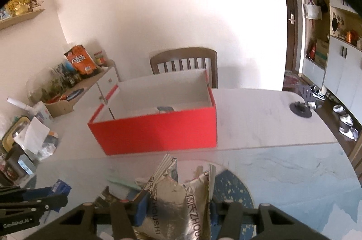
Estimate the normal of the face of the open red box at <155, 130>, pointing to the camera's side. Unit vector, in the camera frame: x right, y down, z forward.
[-0.03, 0.63, -0.77]
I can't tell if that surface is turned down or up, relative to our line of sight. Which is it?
down
